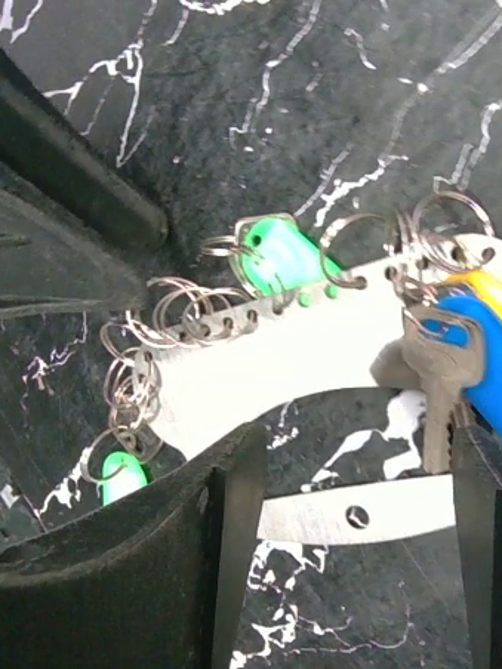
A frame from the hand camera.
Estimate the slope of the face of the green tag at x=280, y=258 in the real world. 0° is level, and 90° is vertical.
1 degree
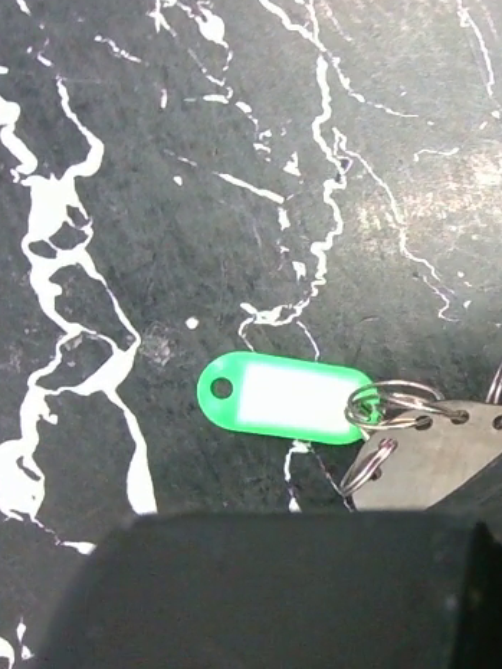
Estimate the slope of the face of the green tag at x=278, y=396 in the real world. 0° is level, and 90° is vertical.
5 degrees
